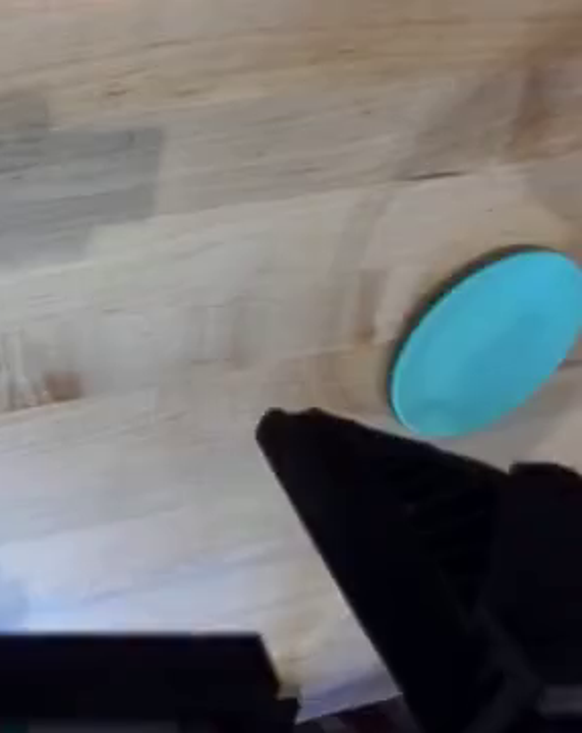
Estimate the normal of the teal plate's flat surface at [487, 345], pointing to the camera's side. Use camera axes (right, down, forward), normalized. (0.55, 0.50, -0.67)
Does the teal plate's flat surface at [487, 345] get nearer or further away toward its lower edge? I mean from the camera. Further away
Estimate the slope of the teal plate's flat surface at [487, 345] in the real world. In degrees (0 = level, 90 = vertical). 1°
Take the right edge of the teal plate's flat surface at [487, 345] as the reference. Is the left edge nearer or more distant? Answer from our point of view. Nearer
